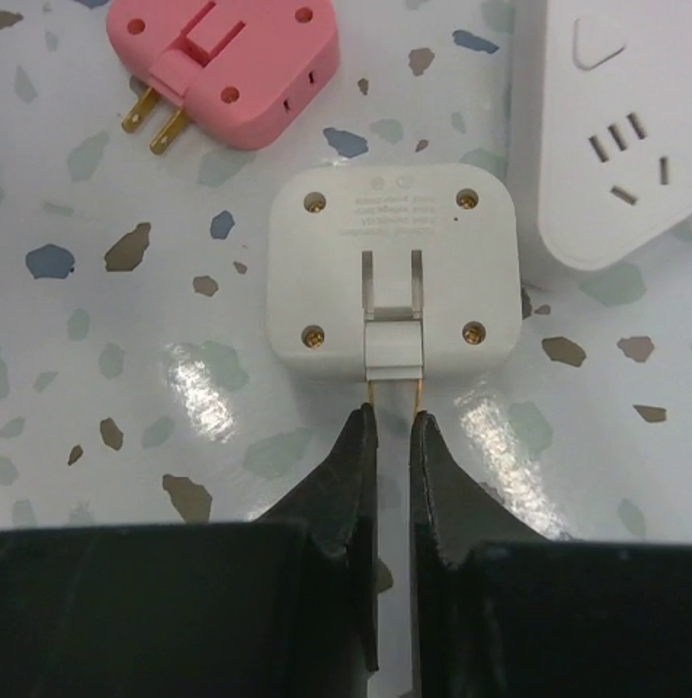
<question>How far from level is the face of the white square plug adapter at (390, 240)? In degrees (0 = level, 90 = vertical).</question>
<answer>1°.</answer>
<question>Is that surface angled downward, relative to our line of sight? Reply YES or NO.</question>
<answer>NO</answer>
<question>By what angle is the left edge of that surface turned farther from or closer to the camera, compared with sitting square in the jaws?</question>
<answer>Farther from the camera by 1°.</answer>
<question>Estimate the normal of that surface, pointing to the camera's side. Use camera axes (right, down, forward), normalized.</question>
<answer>(-0.11, -0.20, -0.97)</answer>
